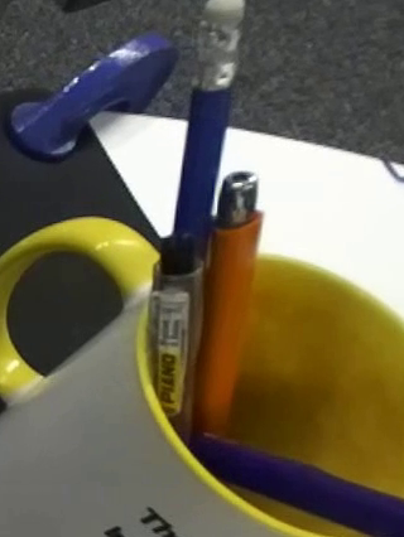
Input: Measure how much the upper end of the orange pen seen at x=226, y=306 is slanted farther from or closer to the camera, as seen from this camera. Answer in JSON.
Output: {"direction": "closer", "degrees": 43}
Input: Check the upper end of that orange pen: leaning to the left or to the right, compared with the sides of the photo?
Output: Right.
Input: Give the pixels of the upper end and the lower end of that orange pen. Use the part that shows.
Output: x=246, y=172 and x=207, y=434
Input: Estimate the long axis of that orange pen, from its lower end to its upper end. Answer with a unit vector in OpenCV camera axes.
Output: (0.04, -0.76, -0.64)
